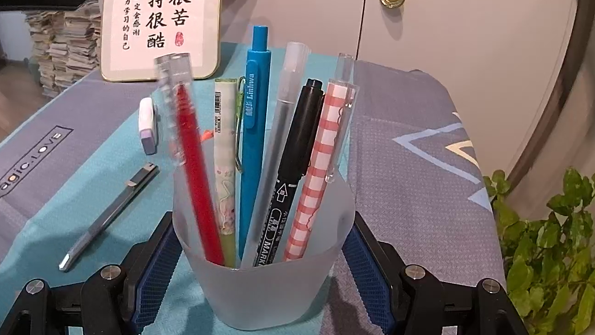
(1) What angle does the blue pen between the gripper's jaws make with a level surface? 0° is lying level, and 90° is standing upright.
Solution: 70 degrees.
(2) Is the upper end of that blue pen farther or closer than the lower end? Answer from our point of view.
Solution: Closer.
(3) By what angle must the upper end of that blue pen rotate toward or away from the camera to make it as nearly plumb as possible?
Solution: Turn it 19 degrees toward the camera.
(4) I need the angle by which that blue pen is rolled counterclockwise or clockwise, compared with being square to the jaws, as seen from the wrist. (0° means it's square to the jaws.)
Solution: 5 degrees clockwise.
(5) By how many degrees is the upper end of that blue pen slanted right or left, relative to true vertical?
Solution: 6 degrees right.
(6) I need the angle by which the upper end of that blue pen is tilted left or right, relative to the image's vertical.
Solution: 5 degrees right.
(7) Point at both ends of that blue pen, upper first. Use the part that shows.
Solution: (262, 26) and (243, 258)
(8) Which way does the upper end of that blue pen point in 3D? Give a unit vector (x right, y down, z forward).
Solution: [0.14, -0.90, -0.40]
